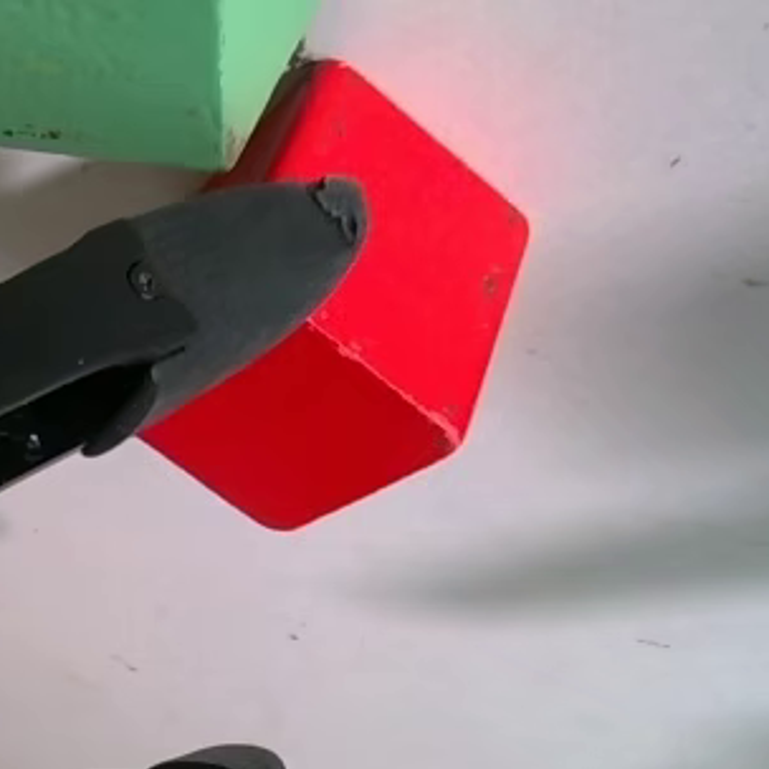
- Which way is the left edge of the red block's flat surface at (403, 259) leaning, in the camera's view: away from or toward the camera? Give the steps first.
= Normal (right, down, forward): (0.67, -0.38, -0.64)
Result: toward the camera
